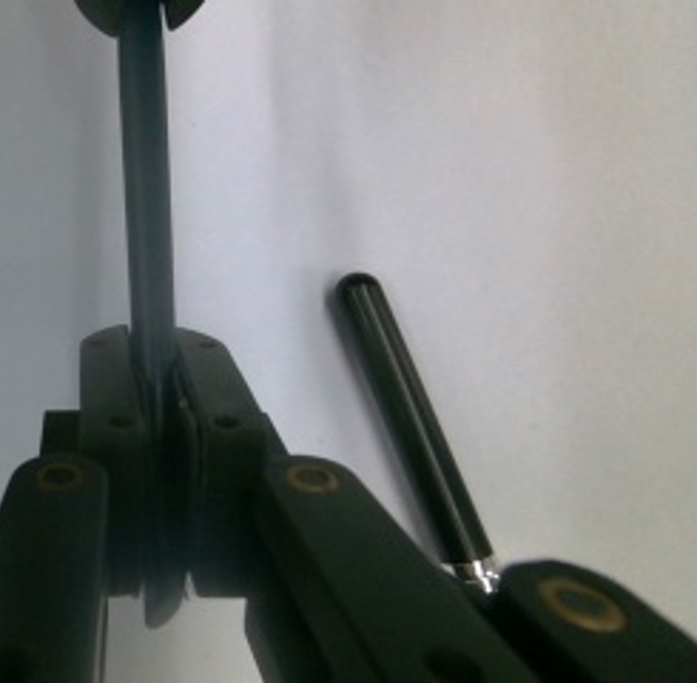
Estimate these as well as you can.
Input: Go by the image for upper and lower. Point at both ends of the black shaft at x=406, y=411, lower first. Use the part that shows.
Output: x=470, y=562 and x=350, y=276
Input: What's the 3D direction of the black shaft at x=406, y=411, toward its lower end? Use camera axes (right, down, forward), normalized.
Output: x=0.36, y=0.93, z=-0.04
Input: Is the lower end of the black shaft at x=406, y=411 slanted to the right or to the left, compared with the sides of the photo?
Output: right
